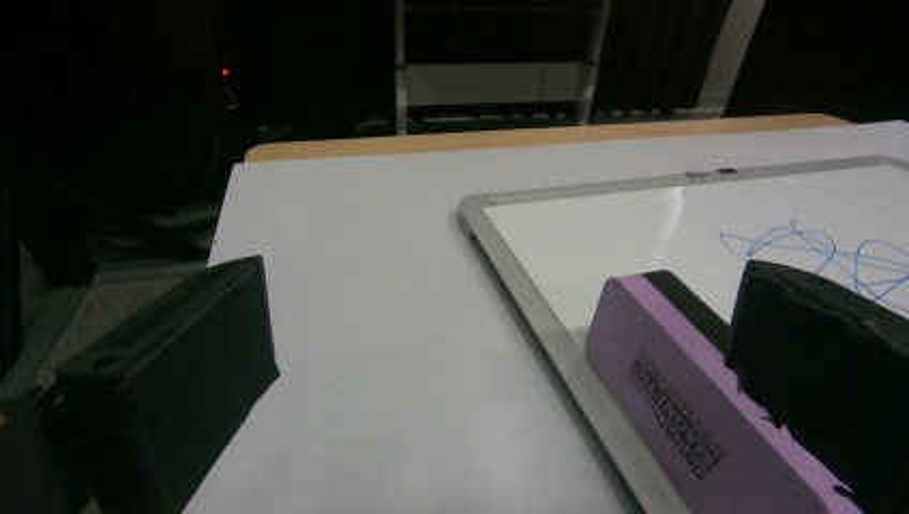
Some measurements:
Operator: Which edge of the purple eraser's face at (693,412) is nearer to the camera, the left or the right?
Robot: Right.
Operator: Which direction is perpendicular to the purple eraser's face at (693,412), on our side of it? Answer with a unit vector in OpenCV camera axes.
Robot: x=-0.95, y=0.05, z=-0.32
